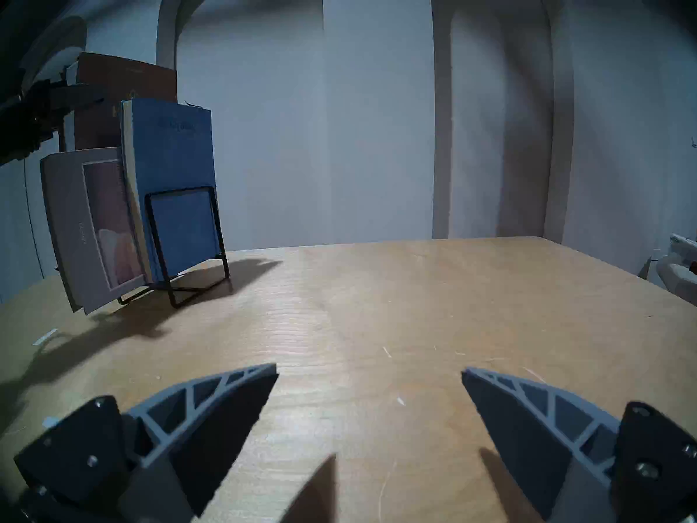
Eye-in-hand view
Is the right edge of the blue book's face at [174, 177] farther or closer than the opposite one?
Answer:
Farther.
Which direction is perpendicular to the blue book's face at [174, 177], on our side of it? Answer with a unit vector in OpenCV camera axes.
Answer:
(0.98, 0.07, -0.19)
